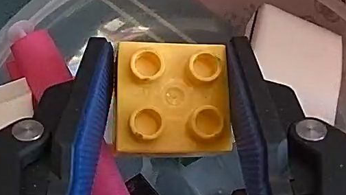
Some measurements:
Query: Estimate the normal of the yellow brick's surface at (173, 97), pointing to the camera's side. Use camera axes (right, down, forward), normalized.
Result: x=0.10, y=-0.08, z=-0.99
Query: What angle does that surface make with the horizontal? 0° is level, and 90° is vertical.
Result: 19°
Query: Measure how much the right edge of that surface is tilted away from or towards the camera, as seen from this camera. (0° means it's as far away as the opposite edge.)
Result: away by 6°
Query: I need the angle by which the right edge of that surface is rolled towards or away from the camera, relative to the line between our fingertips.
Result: away by 4°
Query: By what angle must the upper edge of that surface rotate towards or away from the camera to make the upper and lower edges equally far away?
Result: turn it towards the camera by 5°
